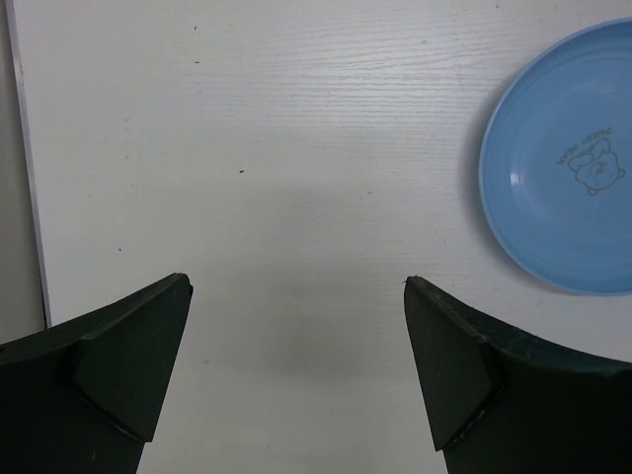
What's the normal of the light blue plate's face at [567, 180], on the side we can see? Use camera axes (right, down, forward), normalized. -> [-0.05, 0.15, -0.99]
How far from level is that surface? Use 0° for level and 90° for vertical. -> 2 degrees.
